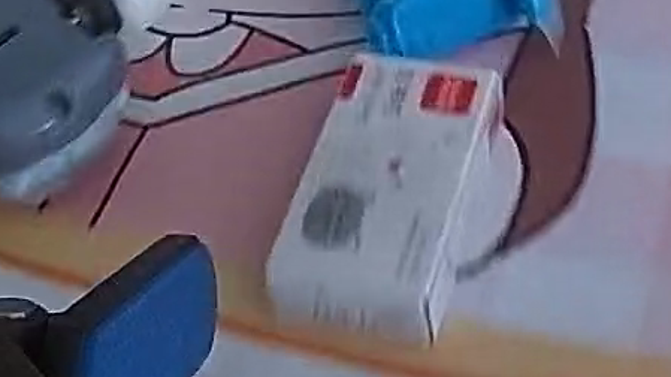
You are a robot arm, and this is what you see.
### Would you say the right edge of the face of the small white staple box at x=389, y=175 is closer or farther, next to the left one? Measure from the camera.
closer

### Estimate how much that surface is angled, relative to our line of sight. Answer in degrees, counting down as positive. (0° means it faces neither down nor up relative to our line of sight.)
-37

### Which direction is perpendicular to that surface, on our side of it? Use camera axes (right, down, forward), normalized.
x=-0.18, y=-0.58, z=-0.79

